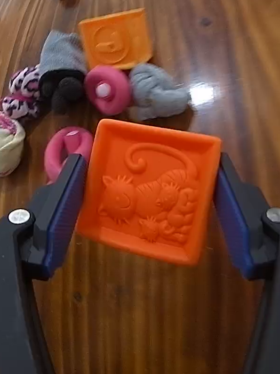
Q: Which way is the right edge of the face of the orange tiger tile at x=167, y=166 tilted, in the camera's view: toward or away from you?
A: toward
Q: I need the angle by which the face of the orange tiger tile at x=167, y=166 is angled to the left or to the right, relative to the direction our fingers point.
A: left by 15 degrees
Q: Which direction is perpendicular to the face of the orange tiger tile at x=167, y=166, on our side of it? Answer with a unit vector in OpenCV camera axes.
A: (-0.24, 0.00, -0.97)
